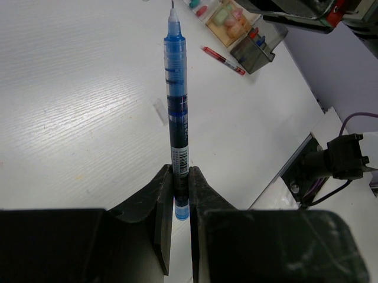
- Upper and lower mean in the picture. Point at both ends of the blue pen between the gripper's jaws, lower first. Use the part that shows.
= (182,220) and (172,0)
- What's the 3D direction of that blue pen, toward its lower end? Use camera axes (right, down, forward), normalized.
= (0.02, 0.88, 0.48)
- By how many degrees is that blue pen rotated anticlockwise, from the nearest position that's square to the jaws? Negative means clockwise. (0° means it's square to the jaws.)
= 0
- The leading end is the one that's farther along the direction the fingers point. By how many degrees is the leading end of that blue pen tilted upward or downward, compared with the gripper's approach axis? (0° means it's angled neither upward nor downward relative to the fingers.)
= upward by 68°
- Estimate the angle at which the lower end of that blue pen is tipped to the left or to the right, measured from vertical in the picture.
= to the right by 2°
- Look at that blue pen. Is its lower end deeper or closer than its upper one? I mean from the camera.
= deeper
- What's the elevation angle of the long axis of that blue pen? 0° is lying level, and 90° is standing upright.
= 38°
